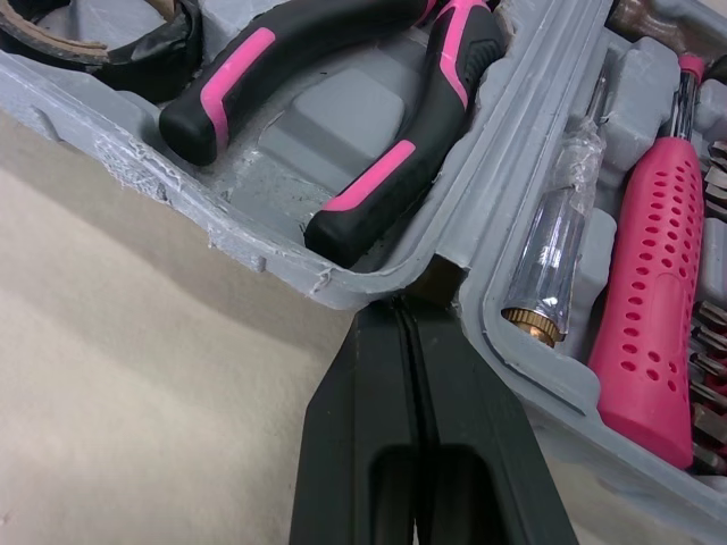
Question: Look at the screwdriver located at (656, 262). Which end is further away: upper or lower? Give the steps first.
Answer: Ends: upper (689, 55); lower (624, 452)
Axis, lower to upper (right, down, forward): (0.45, -0.74, 0.50)
Result: upper

